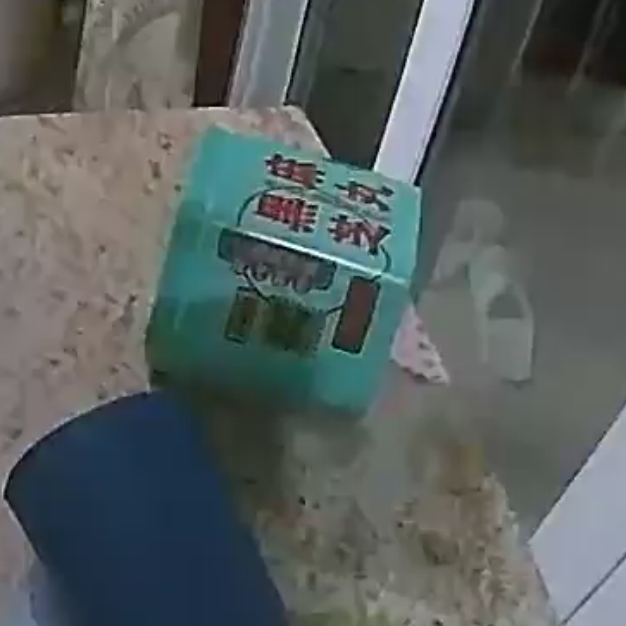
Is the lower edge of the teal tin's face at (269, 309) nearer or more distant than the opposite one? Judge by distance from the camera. more distant
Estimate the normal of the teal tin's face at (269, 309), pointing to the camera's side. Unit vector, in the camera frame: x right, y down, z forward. x=-0.02, y=0.28, z=-0.96
